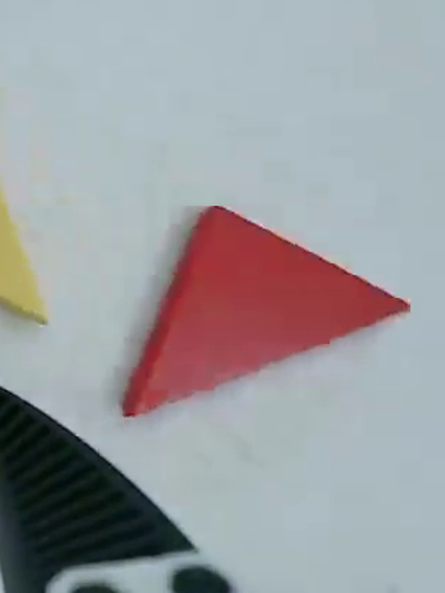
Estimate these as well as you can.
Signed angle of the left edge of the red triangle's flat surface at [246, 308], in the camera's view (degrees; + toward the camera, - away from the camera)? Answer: 26
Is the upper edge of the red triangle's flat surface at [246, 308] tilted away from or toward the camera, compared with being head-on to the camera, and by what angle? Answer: 7 degrees away from the camera
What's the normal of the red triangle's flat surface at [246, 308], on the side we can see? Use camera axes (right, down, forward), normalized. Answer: (0.40, -0.12, -0.91)
